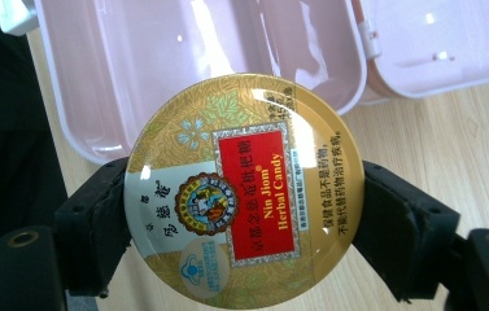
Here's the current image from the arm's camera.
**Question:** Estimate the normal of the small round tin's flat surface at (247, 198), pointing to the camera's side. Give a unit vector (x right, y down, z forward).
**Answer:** (0.13, 0.10, -0.99)

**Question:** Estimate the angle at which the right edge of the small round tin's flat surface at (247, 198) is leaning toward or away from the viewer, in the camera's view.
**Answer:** away from the viewer by 8 deg

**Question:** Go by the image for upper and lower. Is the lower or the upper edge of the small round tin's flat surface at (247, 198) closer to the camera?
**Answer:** the upper edge

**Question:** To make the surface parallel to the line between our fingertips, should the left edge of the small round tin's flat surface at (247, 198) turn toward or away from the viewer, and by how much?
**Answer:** turn it away from the viewer by 1 deg

